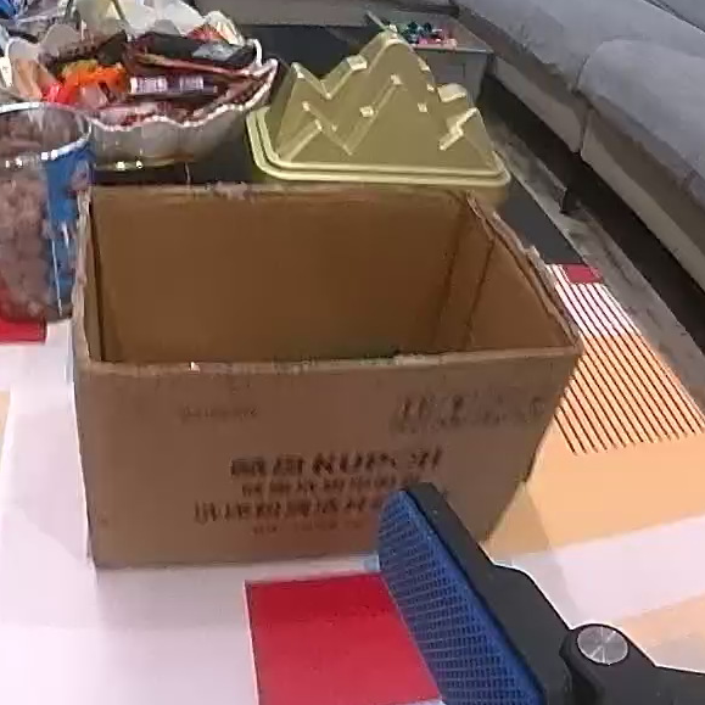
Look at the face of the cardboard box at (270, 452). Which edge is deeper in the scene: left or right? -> right
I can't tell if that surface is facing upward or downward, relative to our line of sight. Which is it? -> down
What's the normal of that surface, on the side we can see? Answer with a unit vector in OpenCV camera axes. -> x=0.22, y=0.67, z=-0.71
